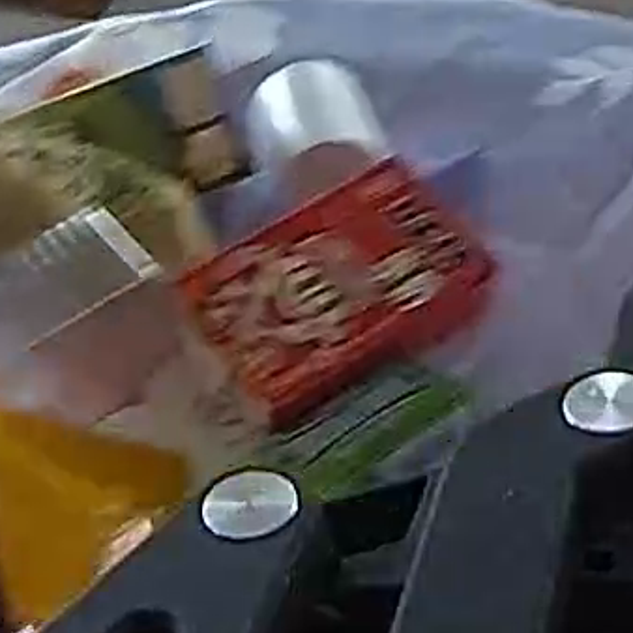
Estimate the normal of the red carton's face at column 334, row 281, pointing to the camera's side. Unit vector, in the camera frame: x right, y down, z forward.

(0.05, -0.48, -0.87)

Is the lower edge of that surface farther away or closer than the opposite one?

closer

